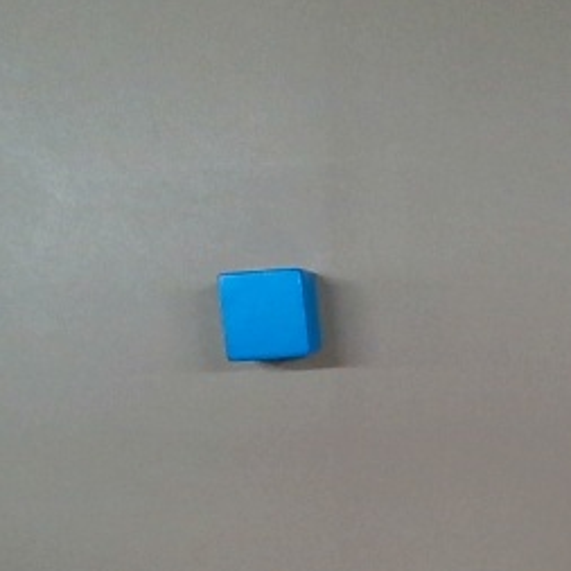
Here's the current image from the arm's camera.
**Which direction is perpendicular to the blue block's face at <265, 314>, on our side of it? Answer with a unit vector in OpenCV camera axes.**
x=-0.16, y=-0.04, z=-0.99

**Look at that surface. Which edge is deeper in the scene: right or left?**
Left.

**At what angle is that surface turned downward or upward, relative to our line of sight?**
0°.

